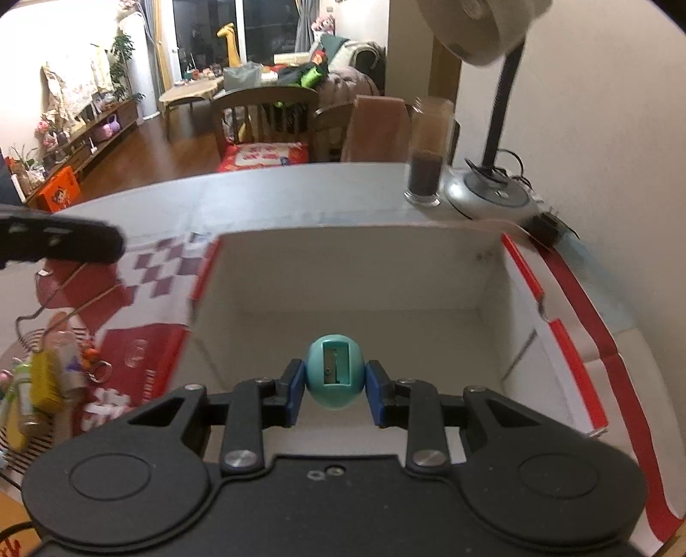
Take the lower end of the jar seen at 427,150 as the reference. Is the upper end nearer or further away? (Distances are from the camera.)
Nearer
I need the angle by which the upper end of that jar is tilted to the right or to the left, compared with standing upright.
1° to the left
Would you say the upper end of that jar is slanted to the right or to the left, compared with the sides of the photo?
To the right
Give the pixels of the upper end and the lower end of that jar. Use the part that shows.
434,96 and 418,204
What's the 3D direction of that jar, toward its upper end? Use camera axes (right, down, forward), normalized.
x=0.01, y=-0.73, z=-0.69
